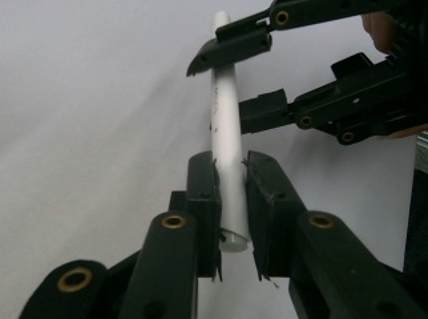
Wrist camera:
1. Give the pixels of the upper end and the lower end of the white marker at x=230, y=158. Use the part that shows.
x=221, y=66 and x=238, y=251
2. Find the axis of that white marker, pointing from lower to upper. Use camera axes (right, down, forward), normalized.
x=-0.04, y=-0.83, z=0.55
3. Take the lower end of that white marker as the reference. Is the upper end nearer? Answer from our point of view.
no
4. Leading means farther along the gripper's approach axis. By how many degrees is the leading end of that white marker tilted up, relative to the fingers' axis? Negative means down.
39
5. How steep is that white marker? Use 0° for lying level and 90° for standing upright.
1 degree
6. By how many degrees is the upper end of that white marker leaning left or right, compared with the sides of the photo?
left by 5 degrees
